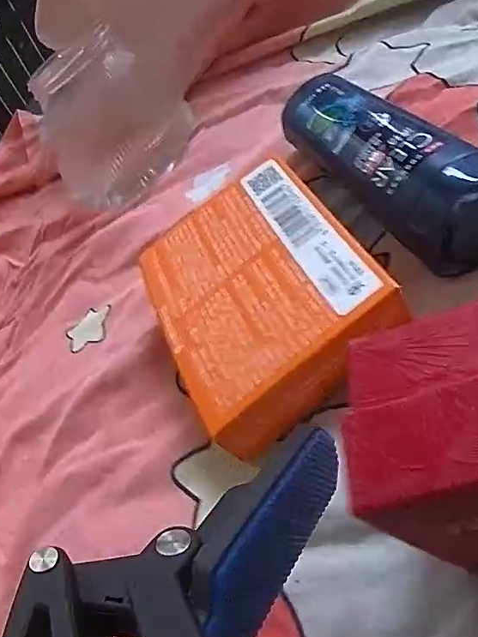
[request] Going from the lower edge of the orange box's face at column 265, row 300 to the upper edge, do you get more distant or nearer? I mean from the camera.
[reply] More distant
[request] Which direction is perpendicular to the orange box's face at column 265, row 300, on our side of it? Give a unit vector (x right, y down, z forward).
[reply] (-0.50, -0.51, -0.70)
